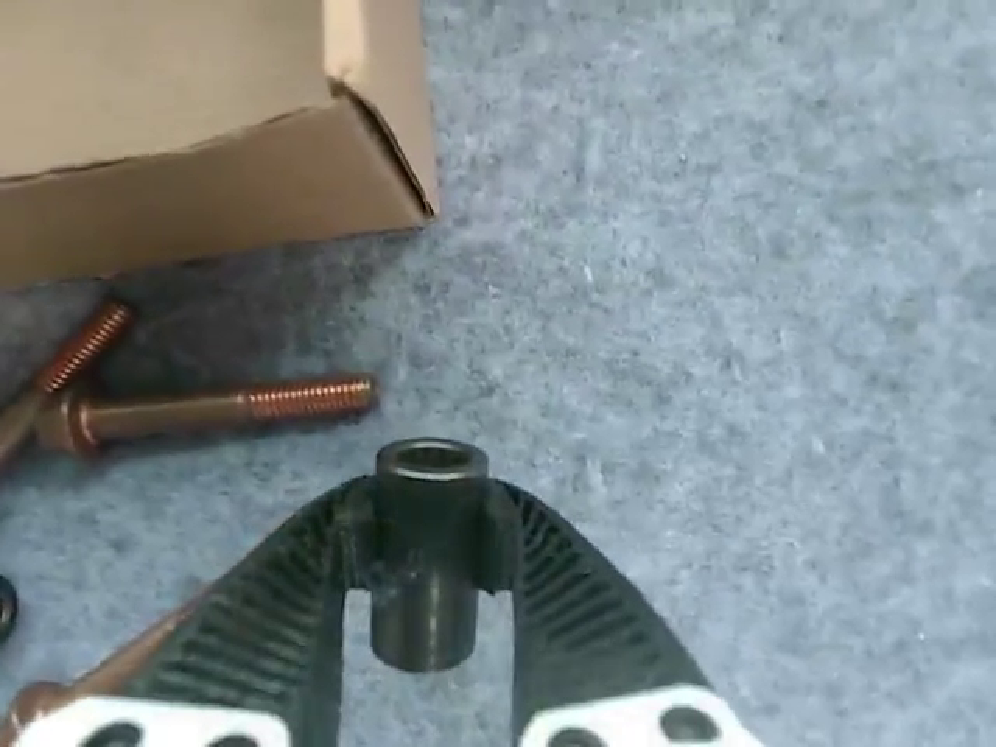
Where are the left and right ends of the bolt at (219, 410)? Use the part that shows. (36, 431) and (376, 392)
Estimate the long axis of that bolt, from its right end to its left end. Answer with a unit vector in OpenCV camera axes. (-0.99, 0.11, 0.03)
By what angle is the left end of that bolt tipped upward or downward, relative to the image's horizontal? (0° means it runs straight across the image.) down by 6°
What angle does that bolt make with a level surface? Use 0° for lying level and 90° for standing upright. 4°
